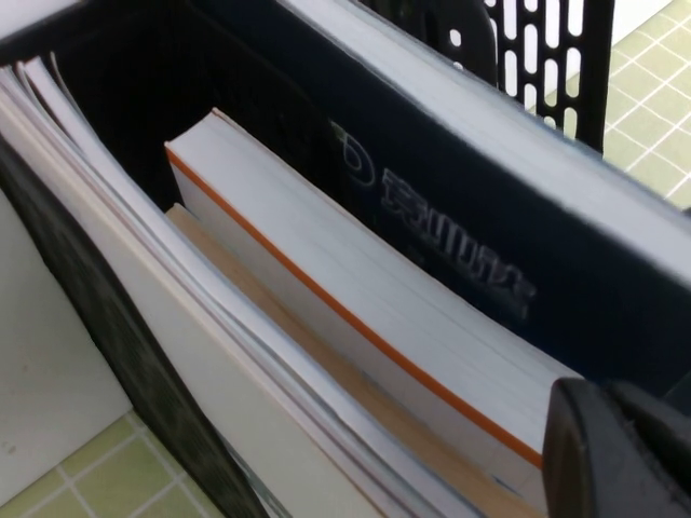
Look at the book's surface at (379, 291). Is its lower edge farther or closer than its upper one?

Closer.

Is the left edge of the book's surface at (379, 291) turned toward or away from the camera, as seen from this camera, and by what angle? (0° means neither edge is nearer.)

8 degrees toward.

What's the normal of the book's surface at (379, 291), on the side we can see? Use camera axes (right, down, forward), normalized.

(0.08, -0.58, -0.81)

